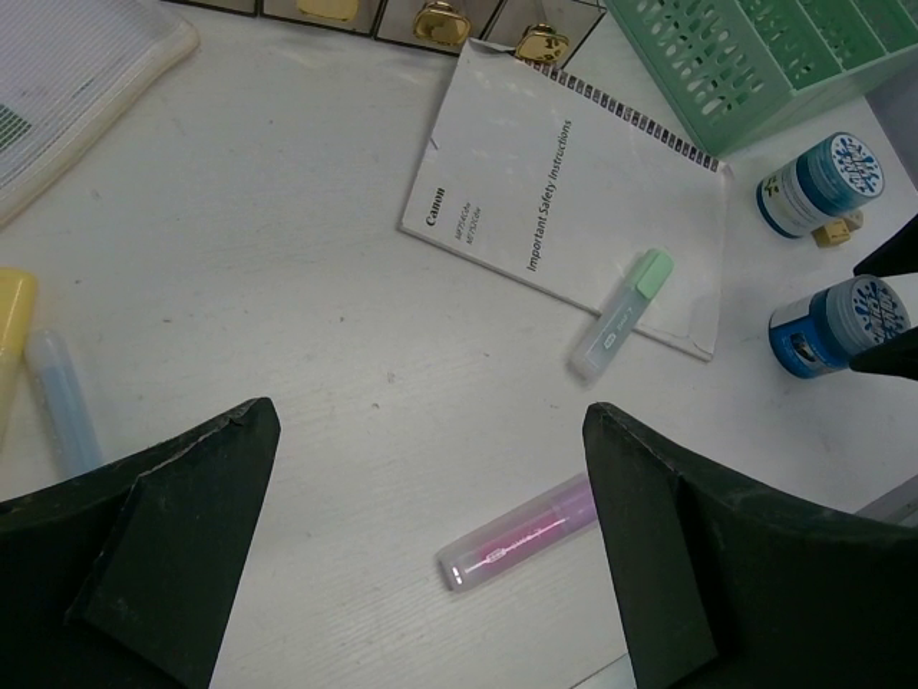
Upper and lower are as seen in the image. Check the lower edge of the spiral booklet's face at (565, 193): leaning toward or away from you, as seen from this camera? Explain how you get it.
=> Normal (right, down, forward): [0.36, -0.21, -0.91]
Result: Toward.
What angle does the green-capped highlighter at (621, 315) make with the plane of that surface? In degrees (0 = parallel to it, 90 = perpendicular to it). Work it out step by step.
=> Ends: lower (579, 376); upper (664, 252)
Axis, upper to lower (right, down, forward): [-0.59, 0.73, -0.35]
Other normal: [0.36, -0.21, -0.91]
Result: 3°.
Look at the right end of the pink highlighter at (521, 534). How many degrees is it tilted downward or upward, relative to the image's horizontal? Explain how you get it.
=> Ends: right (595, 491); left (445, 578)
Result: Up by 30°.
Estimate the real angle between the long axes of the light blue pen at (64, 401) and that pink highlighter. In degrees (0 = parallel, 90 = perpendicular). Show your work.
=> Ends: upper (39, 330); lower (88, 471)
Axis, lower to upper (right, down, forward): [-0.43, -0.89, 0.16]
Other ends: right (595, 491); left (445, 578)
Other axis, left to right: [0.85, -0.34, 0.40]
Result: 90°.
